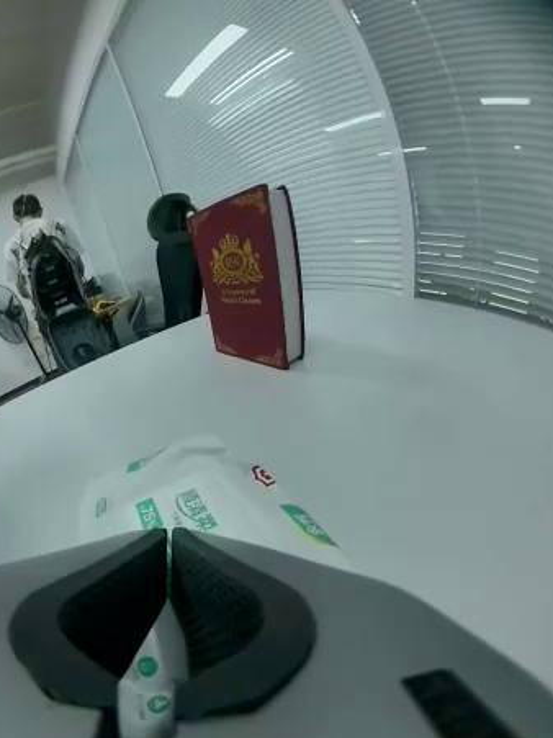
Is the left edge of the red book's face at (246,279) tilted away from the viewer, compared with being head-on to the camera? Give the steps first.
Normal (right, down, forward): (-0.64, 0.37, -0.68)
Result: Yes.
